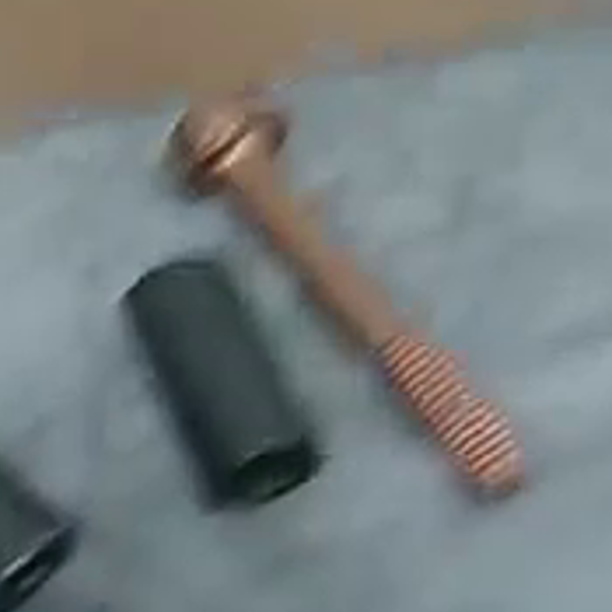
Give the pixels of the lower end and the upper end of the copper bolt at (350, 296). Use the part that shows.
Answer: (517, 487) and (190, 110)
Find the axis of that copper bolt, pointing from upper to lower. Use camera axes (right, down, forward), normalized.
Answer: [0.61, 0.74, -0.27]
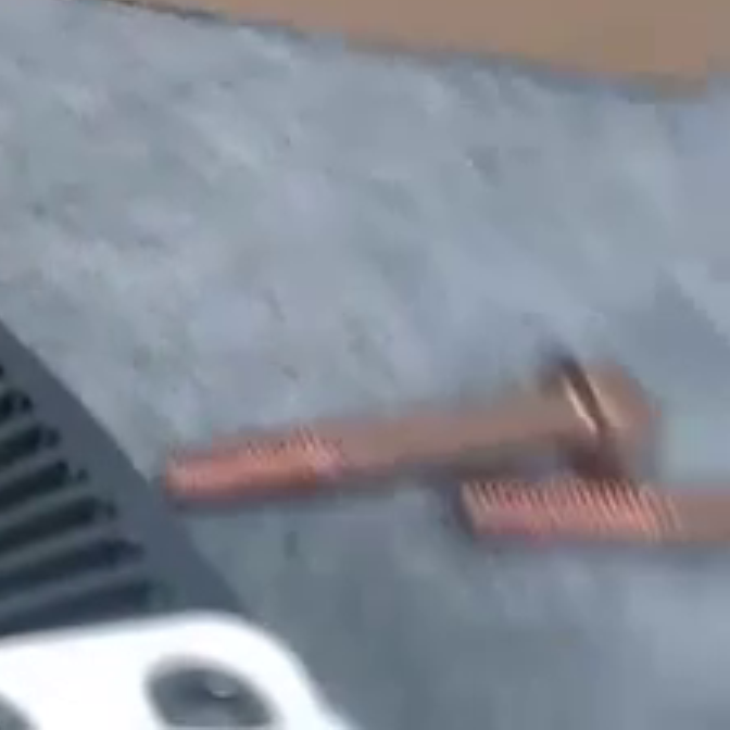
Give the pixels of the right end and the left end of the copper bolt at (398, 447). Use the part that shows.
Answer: (653, 408) and (165, 481)
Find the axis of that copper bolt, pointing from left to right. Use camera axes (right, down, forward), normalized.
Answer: [0.94, -0.20, 0.27]
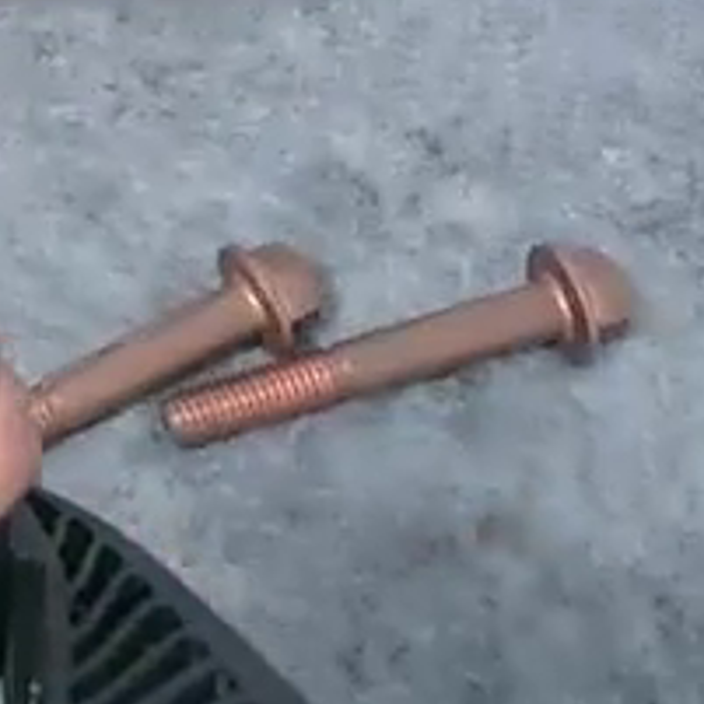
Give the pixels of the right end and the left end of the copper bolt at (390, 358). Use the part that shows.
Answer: (629, 282) and (167, 429)
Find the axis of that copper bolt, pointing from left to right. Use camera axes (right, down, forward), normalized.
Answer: [0.91, -0.31, 0.26]
